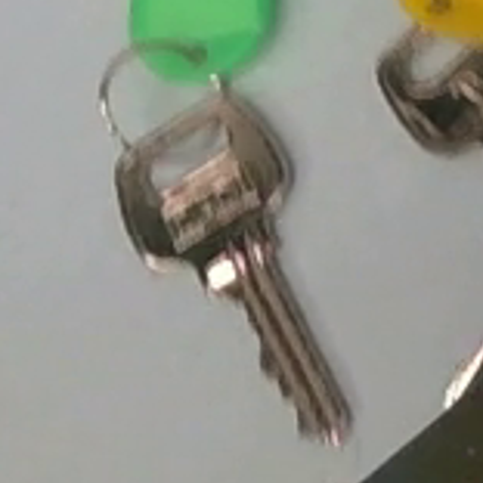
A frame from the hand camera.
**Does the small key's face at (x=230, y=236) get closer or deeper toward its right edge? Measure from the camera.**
Closer

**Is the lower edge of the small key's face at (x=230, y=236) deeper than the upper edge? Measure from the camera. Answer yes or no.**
No

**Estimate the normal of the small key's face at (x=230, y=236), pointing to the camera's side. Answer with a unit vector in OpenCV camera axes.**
[-0.44, -0.15, -0.89]

